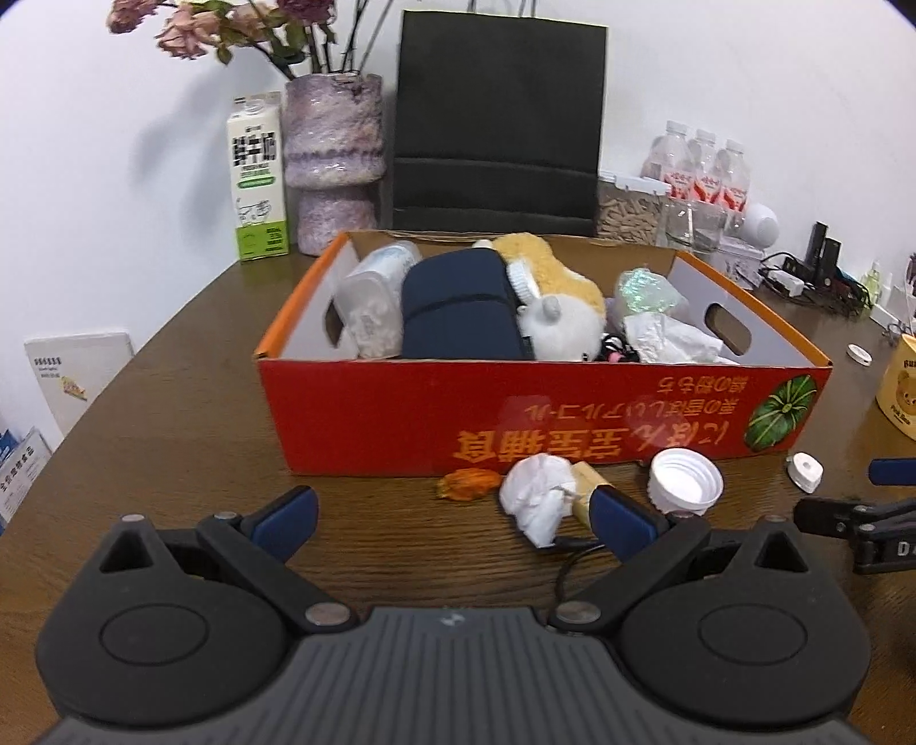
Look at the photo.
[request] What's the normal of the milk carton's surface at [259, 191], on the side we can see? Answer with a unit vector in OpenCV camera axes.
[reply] (0.29, 0.50, -0.81)
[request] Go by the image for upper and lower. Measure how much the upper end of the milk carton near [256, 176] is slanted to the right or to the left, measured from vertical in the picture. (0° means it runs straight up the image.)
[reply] To the left by 4°
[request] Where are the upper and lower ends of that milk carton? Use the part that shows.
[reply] [252, 95] and [264, 257]
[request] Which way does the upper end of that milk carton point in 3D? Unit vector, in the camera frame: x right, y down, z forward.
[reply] (0.02, -0.86, -0.51)
